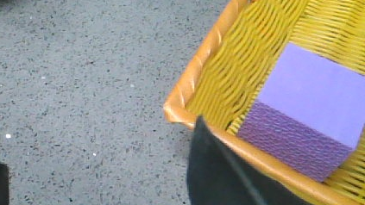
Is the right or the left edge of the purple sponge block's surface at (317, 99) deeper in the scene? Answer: Right.
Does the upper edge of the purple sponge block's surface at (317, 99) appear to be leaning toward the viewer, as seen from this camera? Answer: No.
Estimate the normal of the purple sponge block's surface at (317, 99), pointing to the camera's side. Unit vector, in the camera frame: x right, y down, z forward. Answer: [0.17, -0.54, -0.82]
